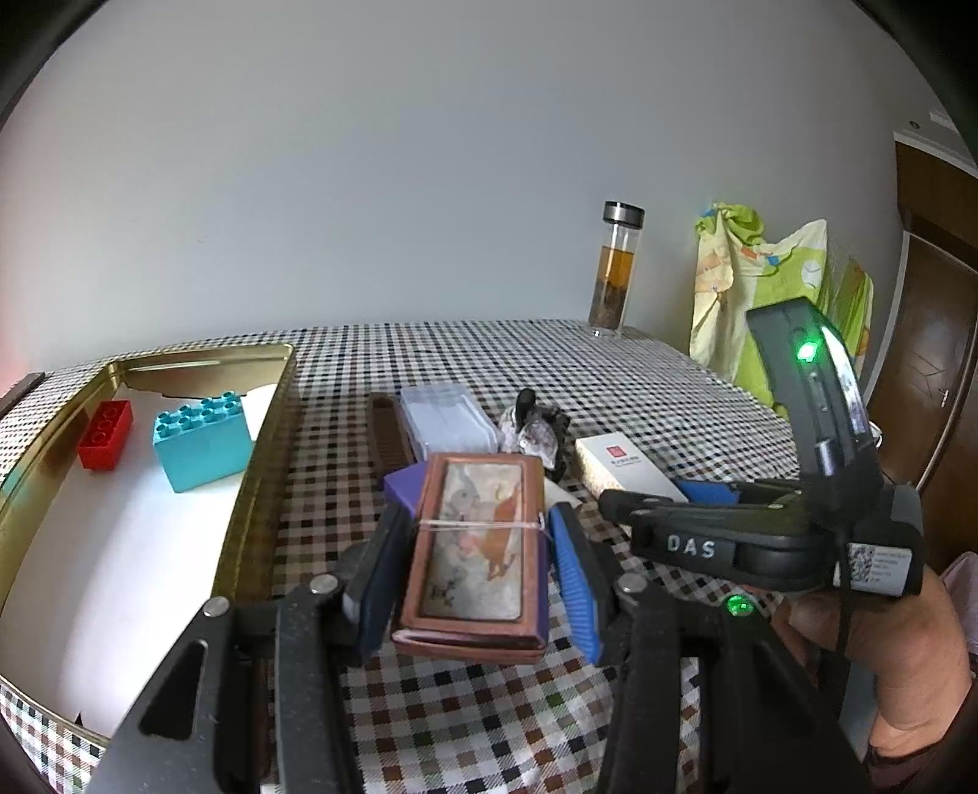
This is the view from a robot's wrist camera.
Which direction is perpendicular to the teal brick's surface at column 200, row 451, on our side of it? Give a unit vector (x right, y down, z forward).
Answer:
[0.67, 0.39, -0.63]
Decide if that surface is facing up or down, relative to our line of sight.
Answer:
down
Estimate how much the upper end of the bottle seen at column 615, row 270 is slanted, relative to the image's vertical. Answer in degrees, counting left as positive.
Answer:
-13
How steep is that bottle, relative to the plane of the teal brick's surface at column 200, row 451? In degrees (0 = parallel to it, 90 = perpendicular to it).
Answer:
2°
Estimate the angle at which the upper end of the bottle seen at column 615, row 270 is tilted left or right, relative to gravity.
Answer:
1° right
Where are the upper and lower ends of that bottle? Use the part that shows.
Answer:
column 628, row 204 and column 599, row 337
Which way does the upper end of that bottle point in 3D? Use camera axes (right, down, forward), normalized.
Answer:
[0.15, -0.89, -0.44]
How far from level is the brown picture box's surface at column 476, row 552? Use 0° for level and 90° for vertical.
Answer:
11°
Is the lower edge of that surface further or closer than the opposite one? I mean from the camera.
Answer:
closer
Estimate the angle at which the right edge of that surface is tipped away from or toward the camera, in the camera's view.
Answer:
1° toward
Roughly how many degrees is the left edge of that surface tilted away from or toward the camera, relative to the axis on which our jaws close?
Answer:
1° away
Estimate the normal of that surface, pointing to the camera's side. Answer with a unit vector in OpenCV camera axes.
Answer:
[0.01, -0.81, -0.58]
